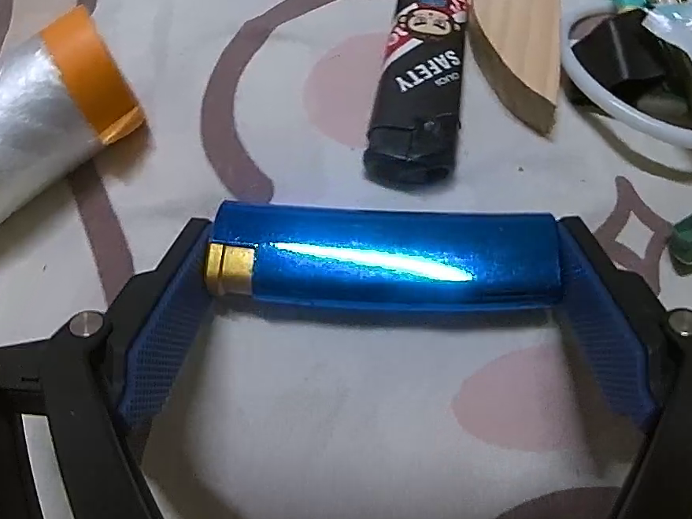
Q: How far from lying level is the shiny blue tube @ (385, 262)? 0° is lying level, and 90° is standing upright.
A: 2°.
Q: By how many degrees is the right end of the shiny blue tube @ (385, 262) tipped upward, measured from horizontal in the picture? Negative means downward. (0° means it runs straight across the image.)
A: -3
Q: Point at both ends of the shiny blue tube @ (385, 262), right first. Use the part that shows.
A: (562, 265) and (210, 243)
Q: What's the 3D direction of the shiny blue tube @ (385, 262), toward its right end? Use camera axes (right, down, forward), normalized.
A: (0.99, 0.08, -0.12)
